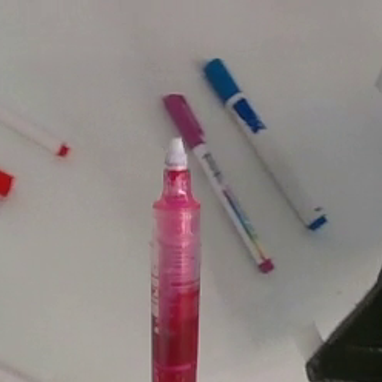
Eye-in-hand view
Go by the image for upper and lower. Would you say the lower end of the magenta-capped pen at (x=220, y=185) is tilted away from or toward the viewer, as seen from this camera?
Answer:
toward the viewer
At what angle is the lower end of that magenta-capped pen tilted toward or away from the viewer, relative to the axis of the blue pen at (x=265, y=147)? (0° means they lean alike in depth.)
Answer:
5° toward the viewer
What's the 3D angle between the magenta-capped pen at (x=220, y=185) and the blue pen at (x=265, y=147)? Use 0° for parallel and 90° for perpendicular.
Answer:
7°
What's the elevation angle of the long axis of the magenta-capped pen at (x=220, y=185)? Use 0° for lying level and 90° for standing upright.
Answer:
0°
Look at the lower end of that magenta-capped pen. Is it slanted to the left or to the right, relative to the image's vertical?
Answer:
to the right
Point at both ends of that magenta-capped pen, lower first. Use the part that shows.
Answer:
(x=268, y=272) and (x=169, y=93)
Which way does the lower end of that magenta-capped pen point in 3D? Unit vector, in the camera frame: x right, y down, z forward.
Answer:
(0.47, 0.83, -0.29)
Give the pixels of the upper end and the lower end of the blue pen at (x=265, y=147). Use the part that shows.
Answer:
(x=209, y=62) and (x=318, y=228)
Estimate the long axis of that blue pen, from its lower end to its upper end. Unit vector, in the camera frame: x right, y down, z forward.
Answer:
(-0.55, -0.81, 0.20)
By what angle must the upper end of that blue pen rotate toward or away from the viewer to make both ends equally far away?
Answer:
turn it 11° toward the viewer
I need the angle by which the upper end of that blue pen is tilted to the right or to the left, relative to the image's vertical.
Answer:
33° to the left
